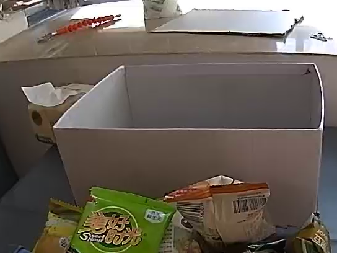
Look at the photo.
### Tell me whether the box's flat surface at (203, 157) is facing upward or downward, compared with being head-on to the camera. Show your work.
Normal (right, down, forward): [-0.30, 0.46, -0.83]
Result: downward

